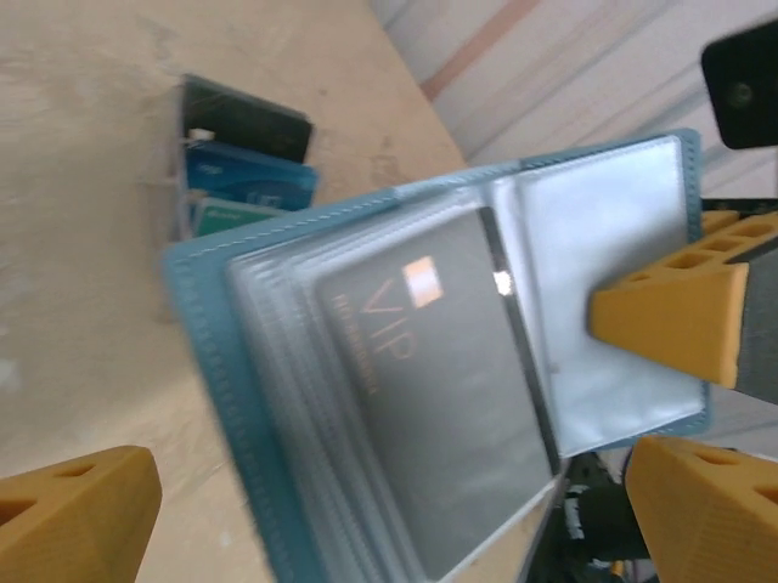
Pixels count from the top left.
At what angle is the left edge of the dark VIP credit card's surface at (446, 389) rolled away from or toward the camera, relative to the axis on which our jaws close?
Toward by 28°.
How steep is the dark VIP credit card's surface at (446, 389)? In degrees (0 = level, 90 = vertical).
31°.
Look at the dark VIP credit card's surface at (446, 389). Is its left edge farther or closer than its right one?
Closer.
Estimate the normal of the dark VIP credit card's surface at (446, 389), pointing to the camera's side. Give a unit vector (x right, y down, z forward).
[0.47, 0.01, -0.88]
